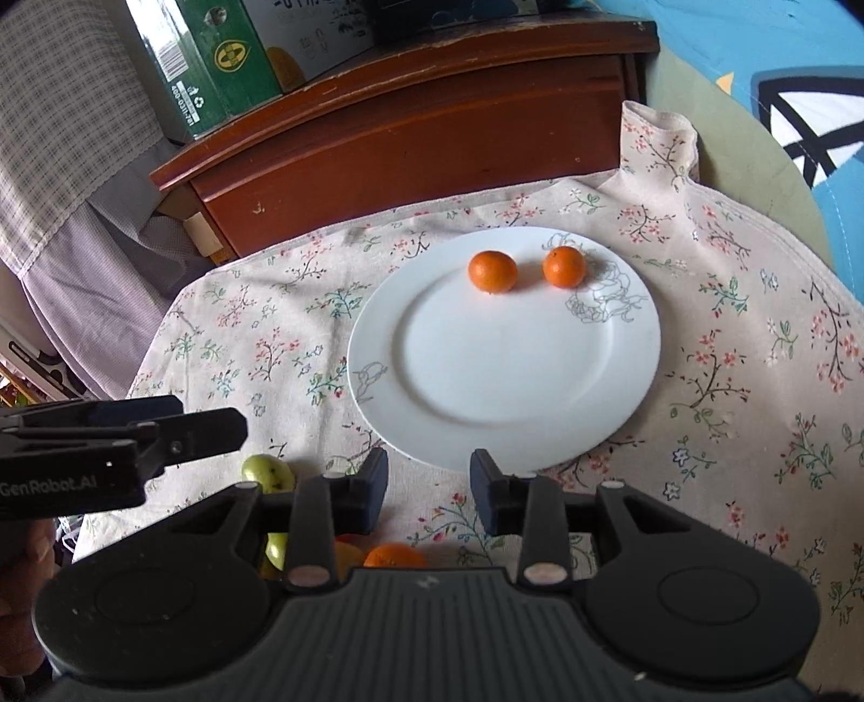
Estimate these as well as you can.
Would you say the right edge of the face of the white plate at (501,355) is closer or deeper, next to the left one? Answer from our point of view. Closer.
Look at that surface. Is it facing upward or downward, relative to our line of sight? Up.
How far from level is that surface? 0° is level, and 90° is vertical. 1°.
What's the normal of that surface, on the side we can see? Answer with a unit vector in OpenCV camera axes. [-0.27, -0.61, -0.75]
